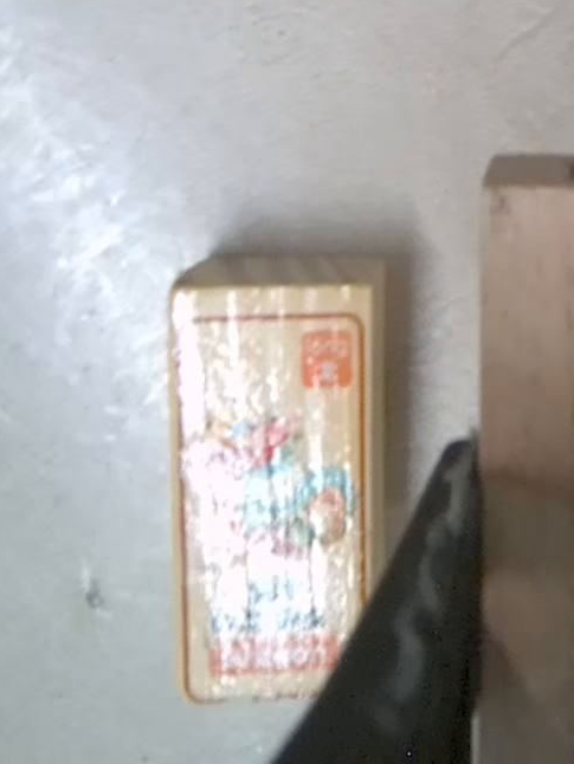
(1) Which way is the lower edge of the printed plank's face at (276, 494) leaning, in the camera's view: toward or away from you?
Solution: away from me
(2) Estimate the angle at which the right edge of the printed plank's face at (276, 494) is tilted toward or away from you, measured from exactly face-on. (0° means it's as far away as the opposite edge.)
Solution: 14° toward me
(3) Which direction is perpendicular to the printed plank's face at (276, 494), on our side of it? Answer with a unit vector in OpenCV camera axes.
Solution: x=-0.21, y=0.42, z=-0.88
